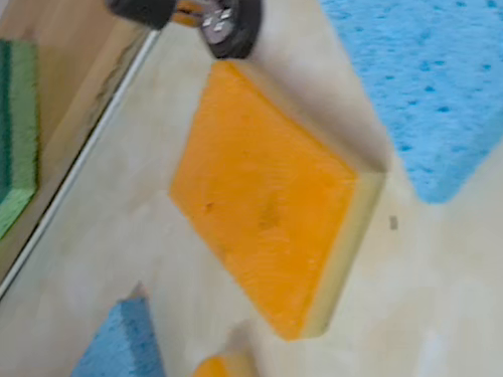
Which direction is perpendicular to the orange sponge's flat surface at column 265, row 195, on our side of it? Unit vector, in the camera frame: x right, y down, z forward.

x=-0.83, y=-0.06, z=-0.56

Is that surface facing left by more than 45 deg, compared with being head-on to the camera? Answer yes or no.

Yes.

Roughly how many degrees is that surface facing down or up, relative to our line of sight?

5 deg up.

